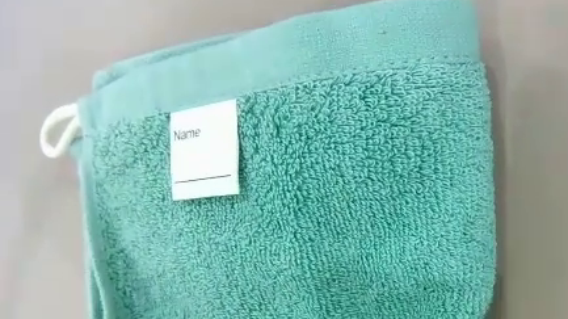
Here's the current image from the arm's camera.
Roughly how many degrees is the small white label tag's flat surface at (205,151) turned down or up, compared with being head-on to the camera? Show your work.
Normal (right, down, forward): (-0.46, -0.05, -0.89)
Result: up by 4 degrees
